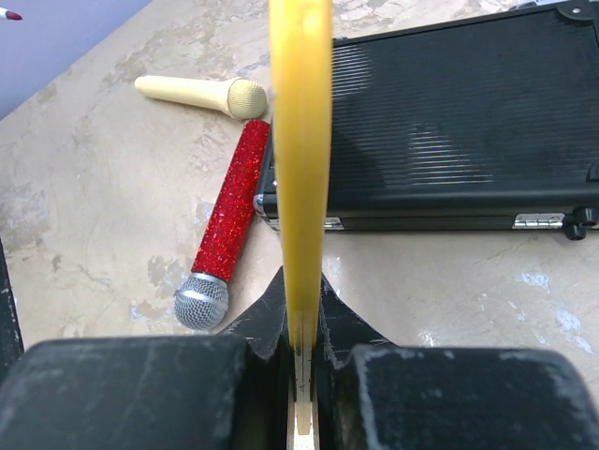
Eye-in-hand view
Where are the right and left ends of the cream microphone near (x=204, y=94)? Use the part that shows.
(x=268, y=104) and (x=135, y=83)
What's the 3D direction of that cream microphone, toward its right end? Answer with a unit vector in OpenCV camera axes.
[0.79, 0.29, -0.54]
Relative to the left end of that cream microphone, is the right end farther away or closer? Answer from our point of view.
Closer
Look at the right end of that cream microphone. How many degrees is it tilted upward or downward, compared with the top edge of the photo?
9 degrees down
